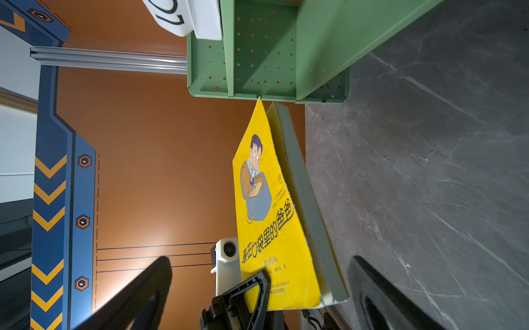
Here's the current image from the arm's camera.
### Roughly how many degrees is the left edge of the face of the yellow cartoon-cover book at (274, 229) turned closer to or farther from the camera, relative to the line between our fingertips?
Farther by 62°.

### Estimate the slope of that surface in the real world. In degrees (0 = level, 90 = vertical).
21°.

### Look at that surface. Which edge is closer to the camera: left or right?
Right.

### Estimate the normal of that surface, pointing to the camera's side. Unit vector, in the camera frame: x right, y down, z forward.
(-0.86, -0.09, -0.50)

